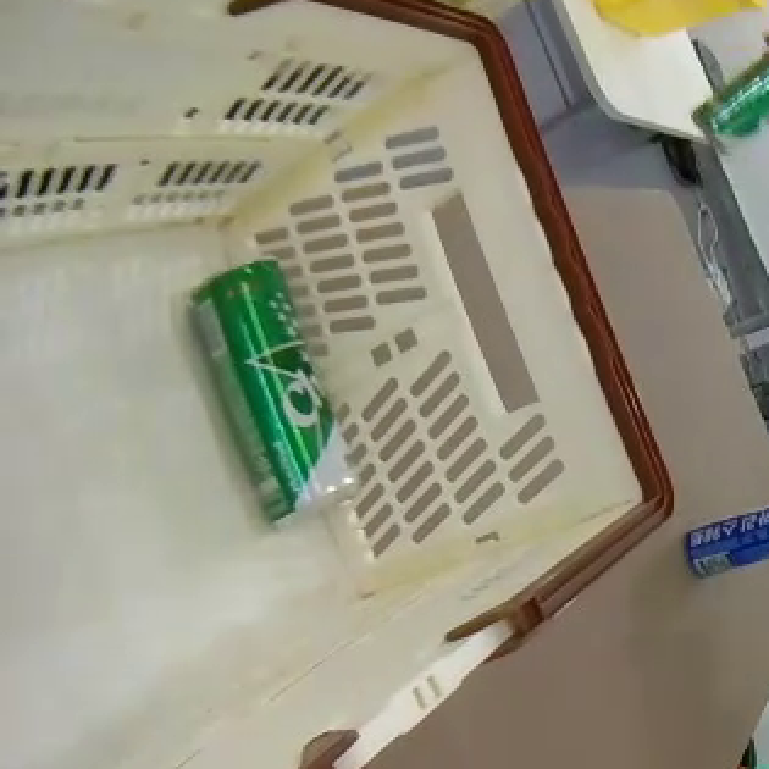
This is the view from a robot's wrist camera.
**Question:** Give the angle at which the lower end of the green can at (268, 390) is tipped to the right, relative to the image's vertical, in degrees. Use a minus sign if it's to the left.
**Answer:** 19

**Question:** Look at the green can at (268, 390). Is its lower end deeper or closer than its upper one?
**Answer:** Closer

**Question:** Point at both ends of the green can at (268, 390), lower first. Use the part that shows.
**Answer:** (311, 508) and (230, 269)

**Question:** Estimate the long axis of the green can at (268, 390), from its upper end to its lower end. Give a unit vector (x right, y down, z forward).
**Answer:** x=0.35, y=0.93, z=-0.11

